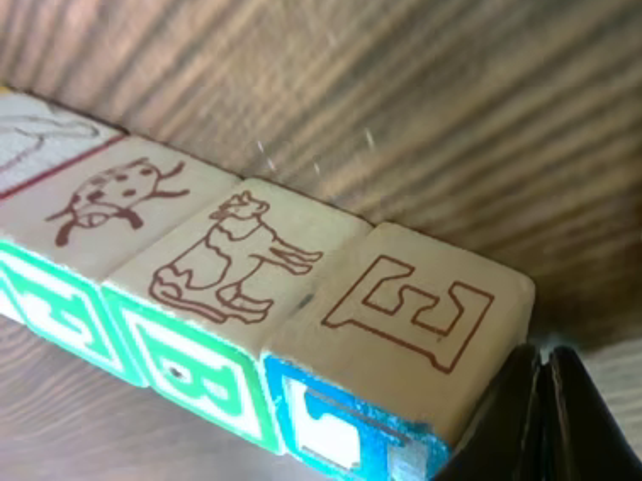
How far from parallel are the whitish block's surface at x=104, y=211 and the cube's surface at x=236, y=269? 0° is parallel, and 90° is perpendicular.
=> 1°
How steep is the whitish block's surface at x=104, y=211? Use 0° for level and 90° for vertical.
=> 84°
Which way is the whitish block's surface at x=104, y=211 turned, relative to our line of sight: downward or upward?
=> upward
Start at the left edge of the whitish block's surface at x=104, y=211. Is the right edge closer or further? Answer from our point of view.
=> closer
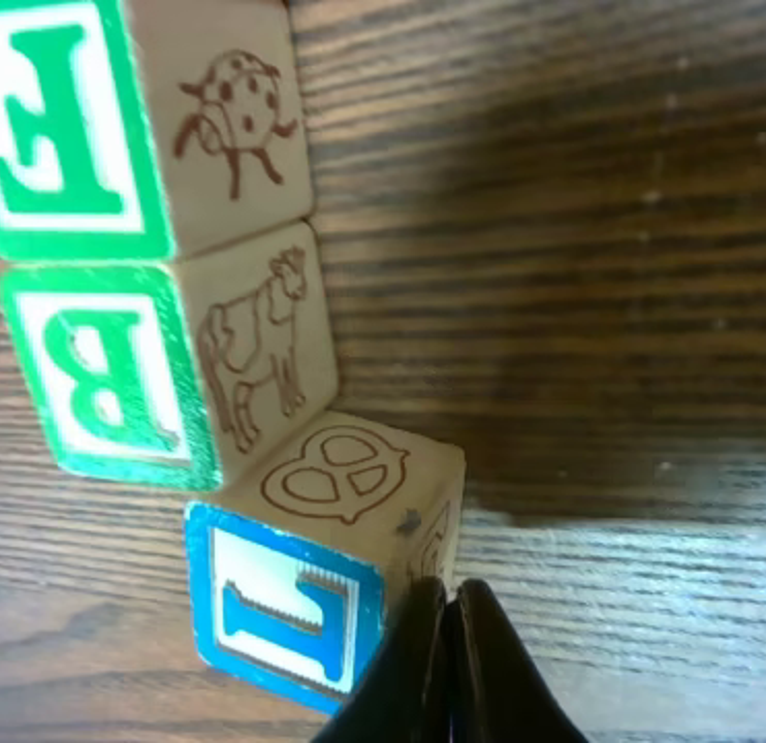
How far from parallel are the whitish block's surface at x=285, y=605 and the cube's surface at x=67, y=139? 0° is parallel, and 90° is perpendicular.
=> 2°
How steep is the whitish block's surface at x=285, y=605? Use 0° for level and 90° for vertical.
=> 1°
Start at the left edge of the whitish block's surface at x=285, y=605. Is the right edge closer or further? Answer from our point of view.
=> closer
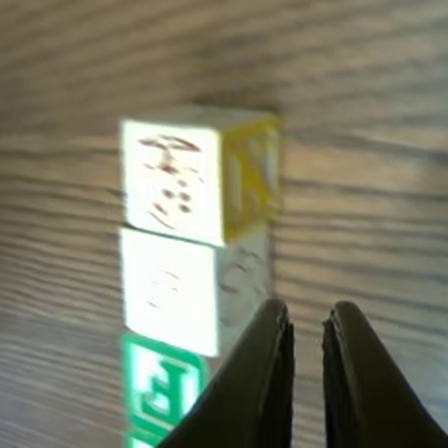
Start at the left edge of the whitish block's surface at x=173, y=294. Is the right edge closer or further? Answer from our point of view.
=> closer
